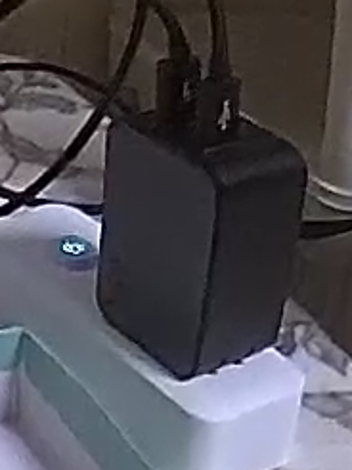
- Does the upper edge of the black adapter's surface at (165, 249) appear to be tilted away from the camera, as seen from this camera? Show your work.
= Normal (right, down, forward): [-0.68, 0.26, -0.69]
Result: No
